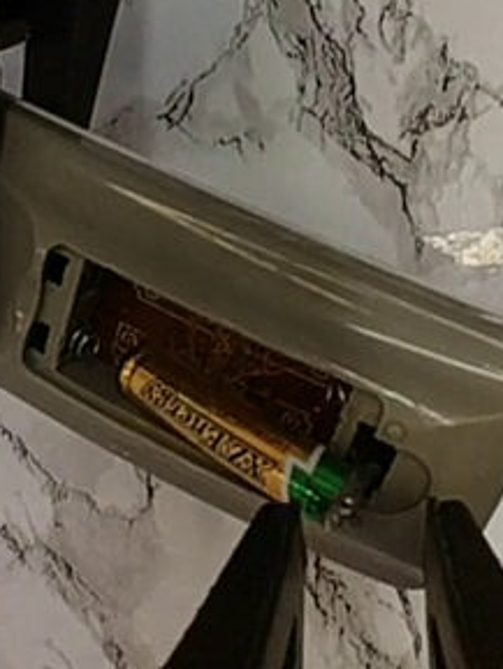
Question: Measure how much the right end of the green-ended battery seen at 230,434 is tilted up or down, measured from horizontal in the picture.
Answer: down by 33°

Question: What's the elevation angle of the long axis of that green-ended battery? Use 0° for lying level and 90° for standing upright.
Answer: 6°

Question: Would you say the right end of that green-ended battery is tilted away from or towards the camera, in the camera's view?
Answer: towards

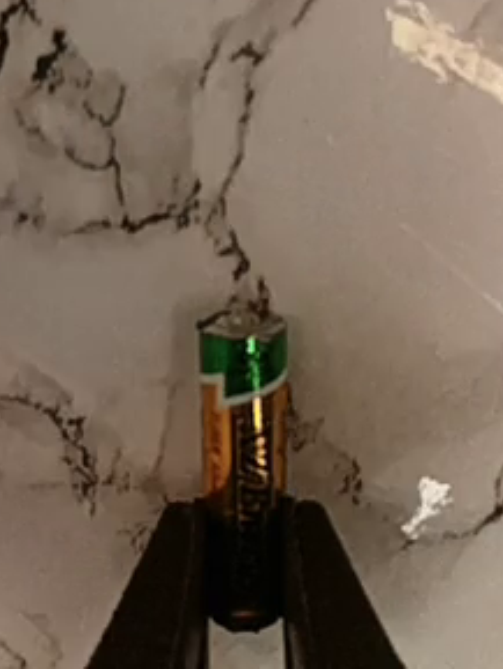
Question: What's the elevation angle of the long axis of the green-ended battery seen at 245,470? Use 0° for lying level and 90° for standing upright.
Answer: 4°

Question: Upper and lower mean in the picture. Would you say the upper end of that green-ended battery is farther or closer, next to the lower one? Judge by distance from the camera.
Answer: closer

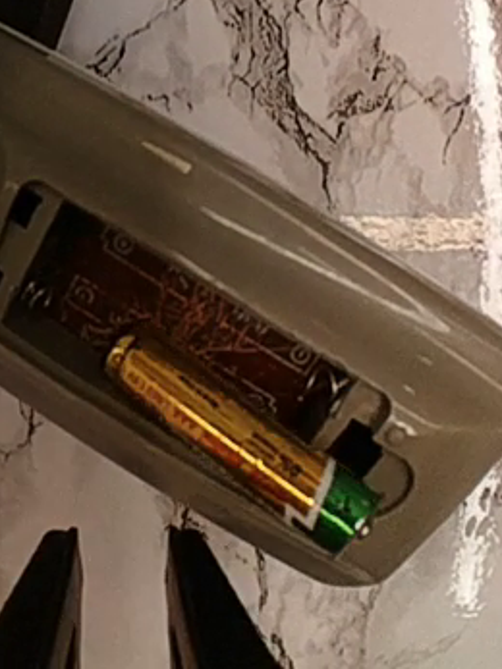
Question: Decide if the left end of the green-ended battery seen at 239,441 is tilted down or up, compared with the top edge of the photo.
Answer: up

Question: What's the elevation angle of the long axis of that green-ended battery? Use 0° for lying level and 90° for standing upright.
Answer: 2°

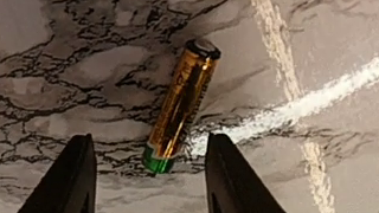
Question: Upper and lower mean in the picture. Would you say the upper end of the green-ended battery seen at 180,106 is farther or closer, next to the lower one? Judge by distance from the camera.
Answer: closer

